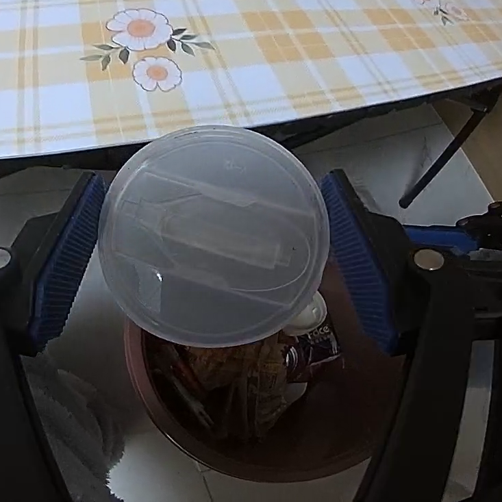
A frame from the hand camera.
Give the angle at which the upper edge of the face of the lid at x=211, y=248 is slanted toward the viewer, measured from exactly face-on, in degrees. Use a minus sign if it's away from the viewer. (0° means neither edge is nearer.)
-1
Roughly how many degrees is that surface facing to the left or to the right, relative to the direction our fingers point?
2 degrees to the left.
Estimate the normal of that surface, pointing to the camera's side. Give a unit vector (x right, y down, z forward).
[0.09, -0.01, -1.00]
